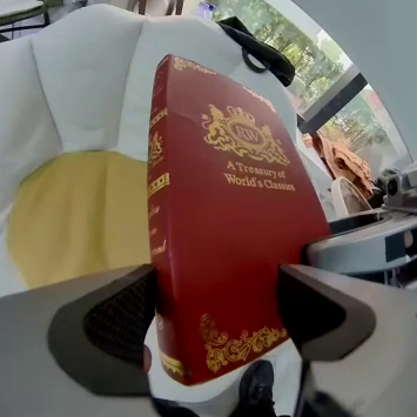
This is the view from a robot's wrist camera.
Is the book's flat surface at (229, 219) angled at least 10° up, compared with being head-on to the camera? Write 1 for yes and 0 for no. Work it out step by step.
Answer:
Normal (right, down, forward): [0.46, -0.32, -0.83]
Result: 1
